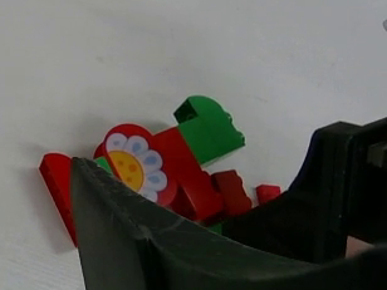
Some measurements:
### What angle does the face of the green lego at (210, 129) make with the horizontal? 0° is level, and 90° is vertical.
9°.

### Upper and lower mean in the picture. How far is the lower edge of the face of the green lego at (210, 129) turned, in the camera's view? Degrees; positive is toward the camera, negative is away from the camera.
23

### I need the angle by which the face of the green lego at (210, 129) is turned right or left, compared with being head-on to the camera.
Right by 26°.

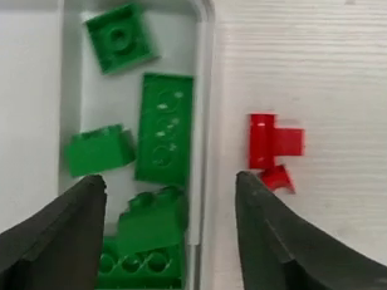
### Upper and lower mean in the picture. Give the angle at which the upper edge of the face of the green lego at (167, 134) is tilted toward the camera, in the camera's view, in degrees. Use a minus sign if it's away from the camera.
3

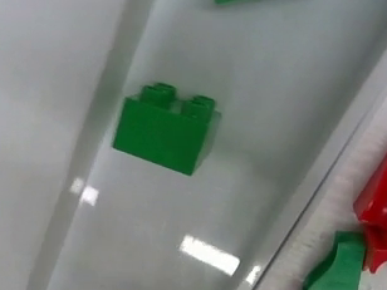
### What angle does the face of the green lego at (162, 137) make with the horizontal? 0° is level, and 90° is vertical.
1°.

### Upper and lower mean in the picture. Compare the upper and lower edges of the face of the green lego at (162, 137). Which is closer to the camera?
Upper.

